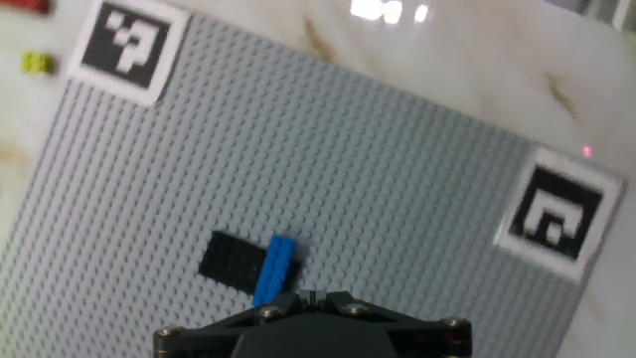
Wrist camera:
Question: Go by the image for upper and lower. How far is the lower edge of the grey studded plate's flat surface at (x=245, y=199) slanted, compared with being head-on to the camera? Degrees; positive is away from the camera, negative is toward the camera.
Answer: 4

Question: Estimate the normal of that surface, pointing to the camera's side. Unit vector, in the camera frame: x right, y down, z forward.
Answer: [-0.04, 0.03, -1.00]

